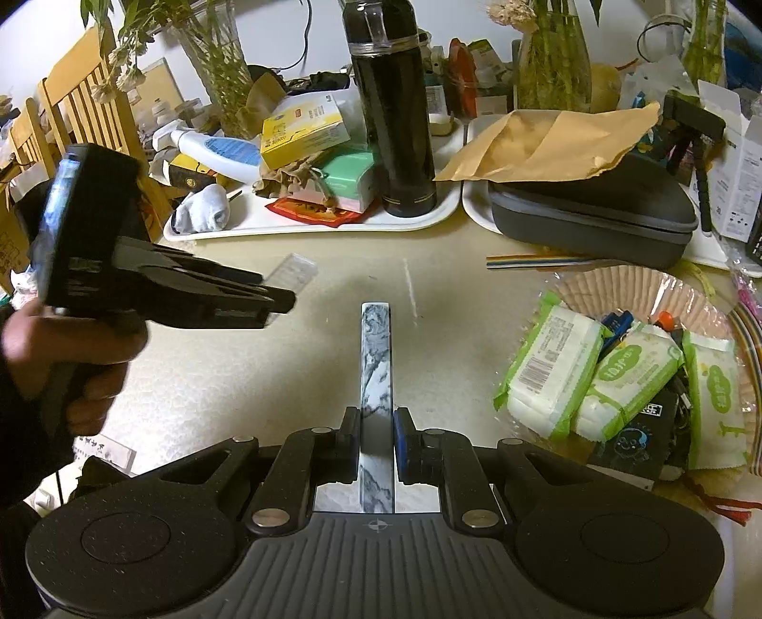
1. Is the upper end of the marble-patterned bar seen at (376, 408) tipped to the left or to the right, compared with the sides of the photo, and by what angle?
0°
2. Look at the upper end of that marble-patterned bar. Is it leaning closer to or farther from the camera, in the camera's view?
farther
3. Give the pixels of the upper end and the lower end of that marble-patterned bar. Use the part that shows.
(375, 302) and (376, 513)
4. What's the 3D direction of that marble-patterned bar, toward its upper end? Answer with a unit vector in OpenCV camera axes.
x=-0.01, y=-0.82, z=0.57
